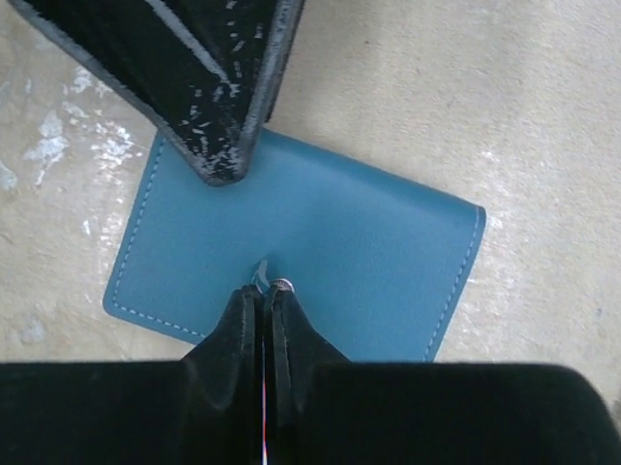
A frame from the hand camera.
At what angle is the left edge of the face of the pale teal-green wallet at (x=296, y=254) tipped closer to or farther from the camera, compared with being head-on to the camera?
1 degree closer

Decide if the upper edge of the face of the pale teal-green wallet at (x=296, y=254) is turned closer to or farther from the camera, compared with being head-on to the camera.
closer

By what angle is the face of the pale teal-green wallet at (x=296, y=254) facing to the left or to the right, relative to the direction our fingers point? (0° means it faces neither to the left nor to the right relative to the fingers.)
2 degrees left

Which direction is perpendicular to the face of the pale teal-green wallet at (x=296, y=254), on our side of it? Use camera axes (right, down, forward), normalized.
x=0.05, y=0.22, z=-0.97

